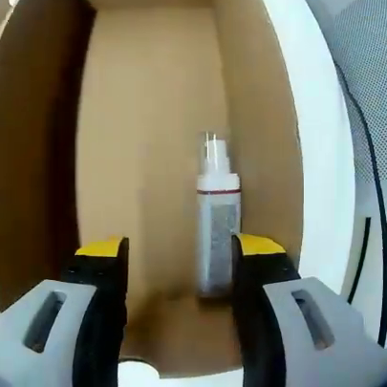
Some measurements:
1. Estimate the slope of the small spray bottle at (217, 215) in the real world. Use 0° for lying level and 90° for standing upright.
5°.
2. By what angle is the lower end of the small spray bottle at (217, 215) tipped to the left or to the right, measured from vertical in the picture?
Left by 1°.
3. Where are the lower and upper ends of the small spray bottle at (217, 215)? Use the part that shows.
(212, 297) and (216, 131)
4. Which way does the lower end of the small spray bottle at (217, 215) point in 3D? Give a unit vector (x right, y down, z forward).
x=-0.01, y=1.00, z=0.00
